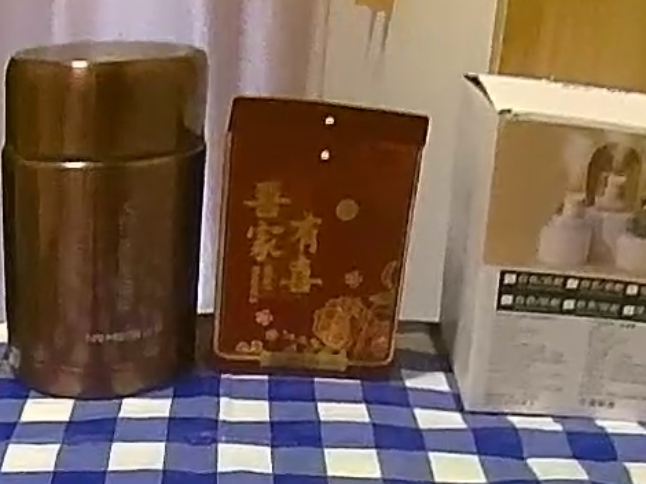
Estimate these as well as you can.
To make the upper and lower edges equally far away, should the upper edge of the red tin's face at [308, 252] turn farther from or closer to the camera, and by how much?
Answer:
turn it 18 degrees farther from the camera
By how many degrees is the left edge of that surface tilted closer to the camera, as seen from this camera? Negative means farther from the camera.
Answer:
4
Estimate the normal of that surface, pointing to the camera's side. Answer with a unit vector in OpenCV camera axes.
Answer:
[0.08, 0.30, -0.95]
